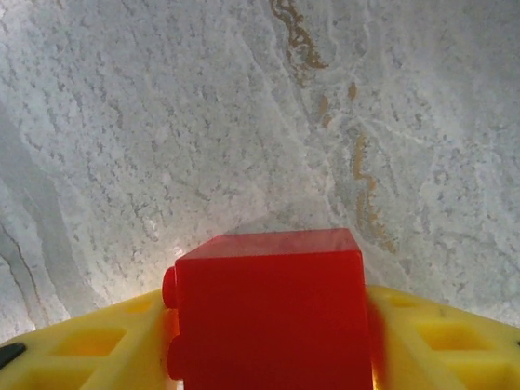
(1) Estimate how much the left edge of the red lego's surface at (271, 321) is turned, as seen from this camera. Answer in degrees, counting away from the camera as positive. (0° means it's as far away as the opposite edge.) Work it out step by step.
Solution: Normal (right, down, forward): x=-0.12, y=0.07, z=-0.99
Result: 6
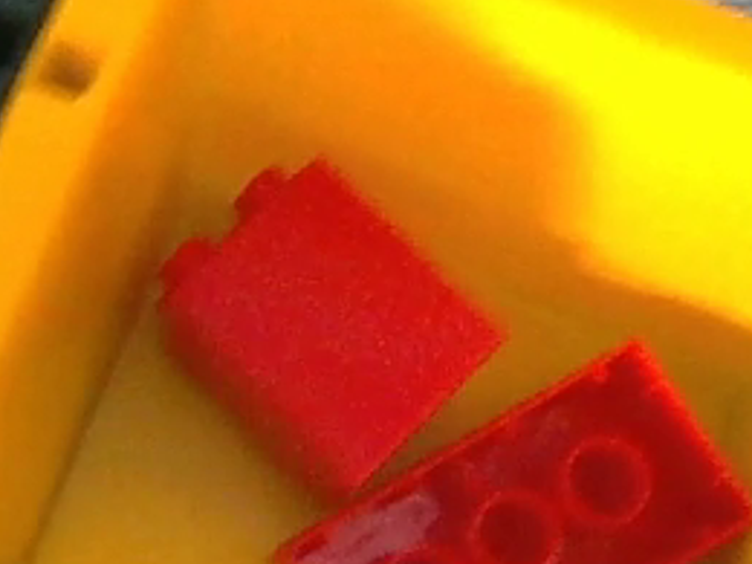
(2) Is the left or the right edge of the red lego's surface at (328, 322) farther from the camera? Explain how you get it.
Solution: Normal (right, down, forward): x=0.20, y=-0.29, z=-0.94
Result: The right edge.
